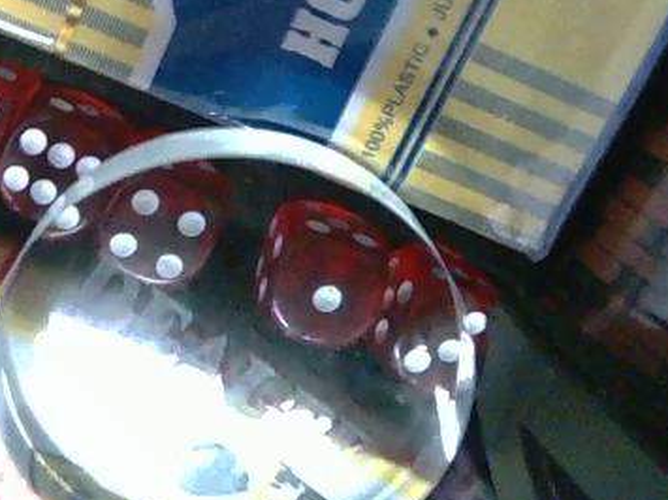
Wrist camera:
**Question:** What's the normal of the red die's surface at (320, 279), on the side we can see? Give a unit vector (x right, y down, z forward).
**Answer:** x=0.21, y=0.27, z=-0.94

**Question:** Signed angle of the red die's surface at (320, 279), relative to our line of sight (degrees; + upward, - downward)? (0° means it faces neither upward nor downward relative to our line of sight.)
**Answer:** -18

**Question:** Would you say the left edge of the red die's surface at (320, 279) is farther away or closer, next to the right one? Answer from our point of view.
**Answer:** Closer.

